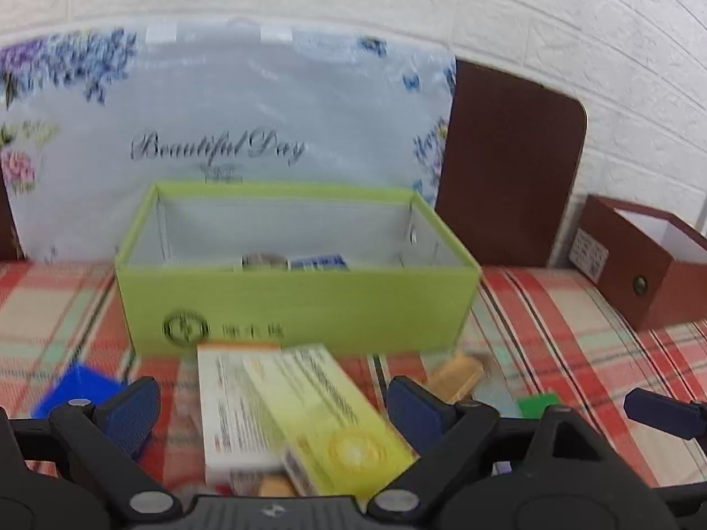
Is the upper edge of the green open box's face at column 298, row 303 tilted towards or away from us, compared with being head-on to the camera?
Towards us.

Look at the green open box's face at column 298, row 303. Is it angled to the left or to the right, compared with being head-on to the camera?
To the right.

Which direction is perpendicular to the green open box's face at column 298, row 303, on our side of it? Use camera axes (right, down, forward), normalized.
[0.21, 0.57, -0.79]

